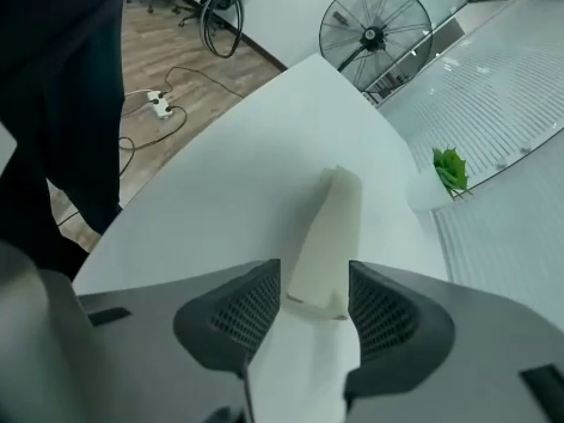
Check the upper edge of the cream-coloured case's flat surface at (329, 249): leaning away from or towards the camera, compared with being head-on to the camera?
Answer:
away
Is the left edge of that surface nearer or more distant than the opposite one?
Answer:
nearer
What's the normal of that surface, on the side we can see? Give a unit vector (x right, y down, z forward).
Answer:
(0.36, -0.41, -0.84)
